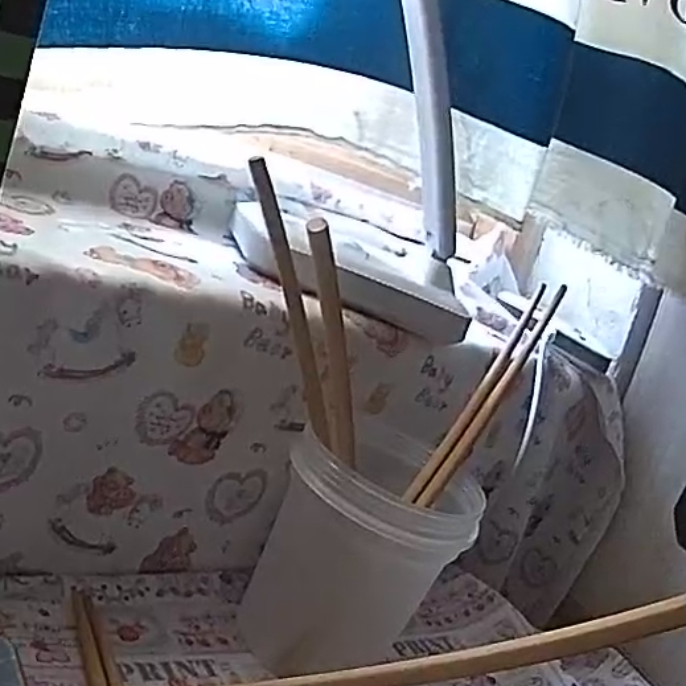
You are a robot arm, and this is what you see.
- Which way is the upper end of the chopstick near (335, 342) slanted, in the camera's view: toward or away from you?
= Toward me.
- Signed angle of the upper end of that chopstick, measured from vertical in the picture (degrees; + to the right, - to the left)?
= -6
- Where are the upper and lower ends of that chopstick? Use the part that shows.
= (317, 217) and (345, 468)
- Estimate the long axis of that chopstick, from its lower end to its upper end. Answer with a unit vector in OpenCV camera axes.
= (-0.08, -0.77, -0.64)
